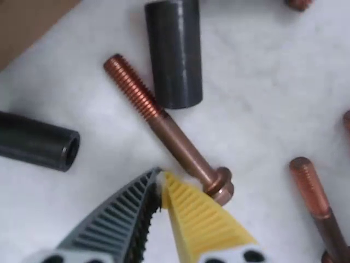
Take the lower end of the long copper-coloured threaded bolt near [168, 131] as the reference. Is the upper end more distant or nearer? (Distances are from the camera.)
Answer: Nearer
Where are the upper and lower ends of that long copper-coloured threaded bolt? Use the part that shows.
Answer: [107, 60] and [228, 200]
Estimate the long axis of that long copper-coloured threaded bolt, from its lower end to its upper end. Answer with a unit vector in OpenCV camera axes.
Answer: (-0.64, -0.74, -0.23)
